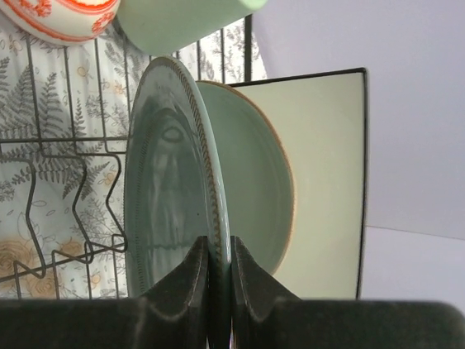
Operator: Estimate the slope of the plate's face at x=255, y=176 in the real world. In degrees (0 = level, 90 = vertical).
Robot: 89°
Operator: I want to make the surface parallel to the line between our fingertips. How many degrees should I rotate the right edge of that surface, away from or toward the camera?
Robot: Turn it 37° away from the camera
